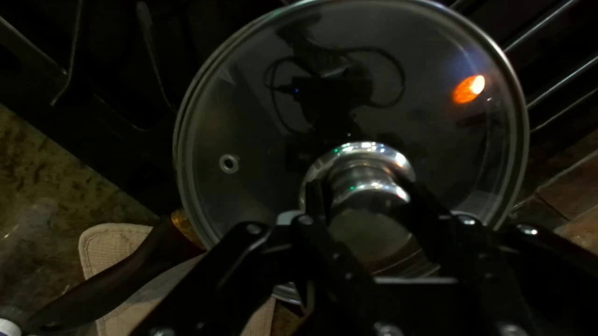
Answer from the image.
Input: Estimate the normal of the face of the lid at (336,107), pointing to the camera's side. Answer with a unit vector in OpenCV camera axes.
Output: x=0.05, y=0.39, z=-0.92
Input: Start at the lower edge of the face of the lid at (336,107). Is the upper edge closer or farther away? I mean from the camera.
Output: Closer.
